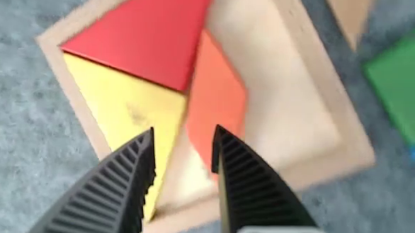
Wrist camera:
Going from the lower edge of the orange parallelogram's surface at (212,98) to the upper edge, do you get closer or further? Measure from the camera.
Closer.

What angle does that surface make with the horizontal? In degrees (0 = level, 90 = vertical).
1°.

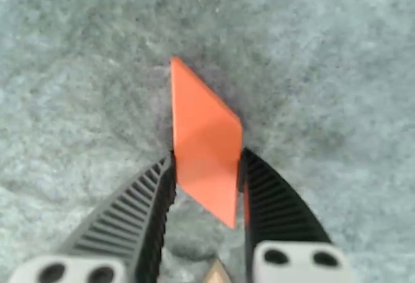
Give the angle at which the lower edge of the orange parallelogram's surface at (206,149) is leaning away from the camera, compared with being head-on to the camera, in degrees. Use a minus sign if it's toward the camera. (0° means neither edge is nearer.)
29

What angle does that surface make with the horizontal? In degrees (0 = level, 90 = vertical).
5°.

